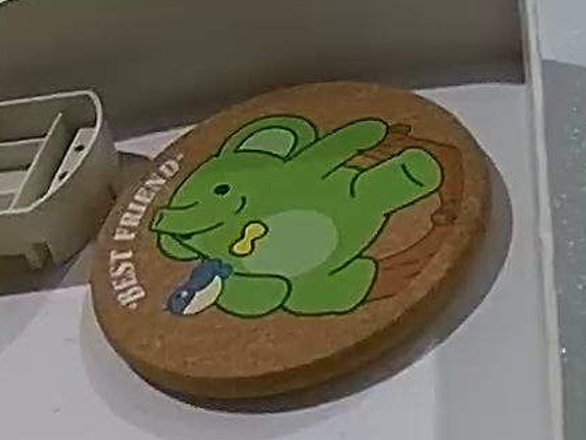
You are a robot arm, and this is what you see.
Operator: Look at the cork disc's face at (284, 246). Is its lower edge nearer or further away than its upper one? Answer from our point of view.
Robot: Nearer
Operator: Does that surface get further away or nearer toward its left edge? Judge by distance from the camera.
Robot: Further away
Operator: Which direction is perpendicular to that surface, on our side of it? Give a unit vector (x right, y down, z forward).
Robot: [-0.28, -0.69, -0.67]
